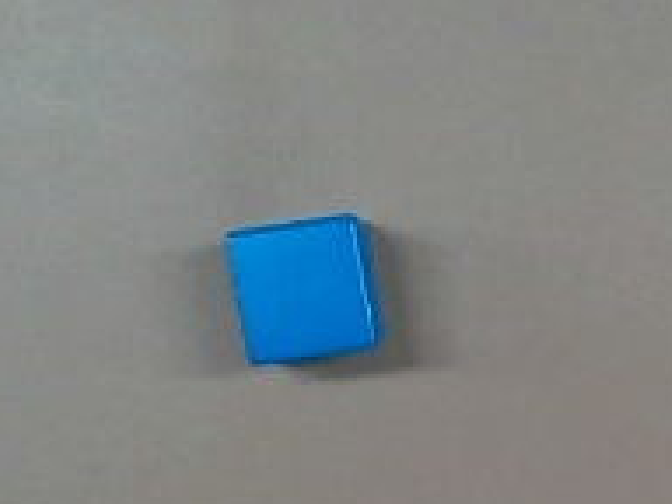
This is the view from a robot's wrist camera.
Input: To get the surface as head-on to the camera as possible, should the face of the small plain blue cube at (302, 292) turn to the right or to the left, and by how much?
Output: Turn it right by 8 degrees.
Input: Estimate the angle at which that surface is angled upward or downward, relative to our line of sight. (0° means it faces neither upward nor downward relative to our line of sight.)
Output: Down by 2 degrees.
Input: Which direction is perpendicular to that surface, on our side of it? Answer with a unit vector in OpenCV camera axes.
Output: (-0.12, 0.01, -0.99)
